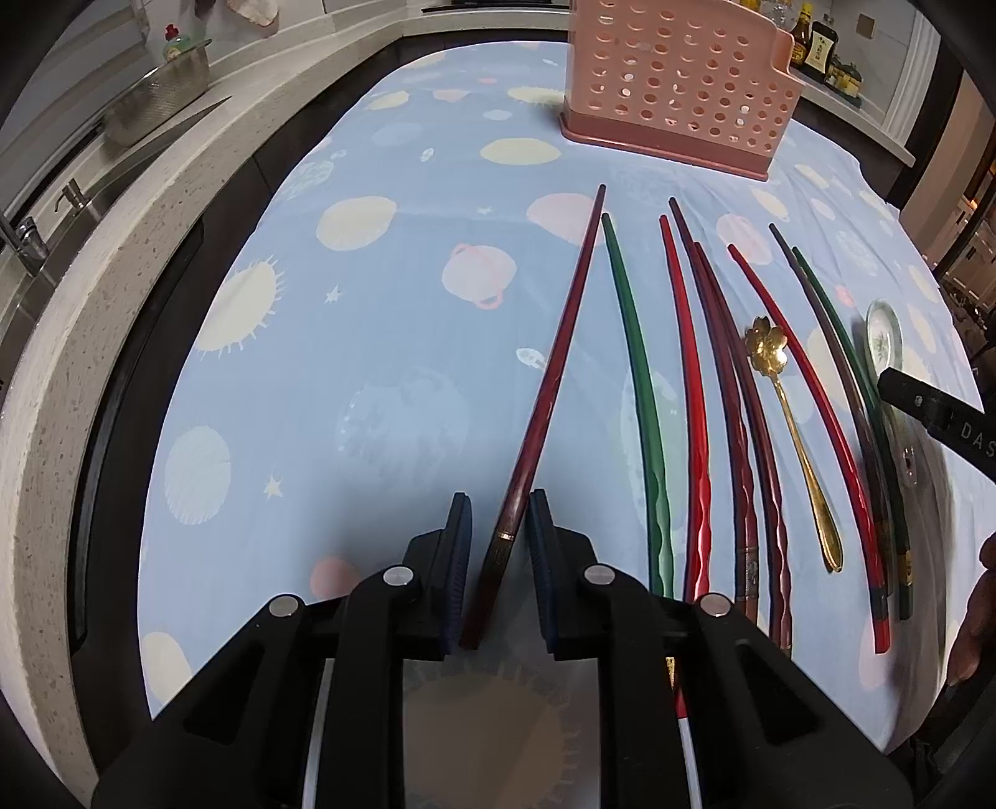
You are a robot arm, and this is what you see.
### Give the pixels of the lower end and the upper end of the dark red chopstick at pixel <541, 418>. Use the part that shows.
<466, 649> and <603, 184>

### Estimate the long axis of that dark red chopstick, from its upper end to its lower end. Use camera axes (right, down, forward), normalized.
x=-0.30, y=0.87, z=-0.39

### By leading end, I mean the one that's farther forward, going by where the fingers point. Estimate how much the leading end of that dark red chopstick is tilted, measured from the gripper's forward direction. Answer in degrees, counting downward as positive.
-50

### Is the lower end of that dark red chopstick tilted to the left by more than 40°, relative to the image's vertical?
no

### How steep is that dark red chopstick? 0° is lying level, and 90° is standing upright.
0°

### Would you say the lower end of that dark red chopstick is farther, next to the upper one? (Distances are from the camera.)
no

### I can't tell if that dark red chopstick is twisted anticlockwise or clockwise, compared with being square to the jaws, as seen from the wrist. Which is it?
clockwise

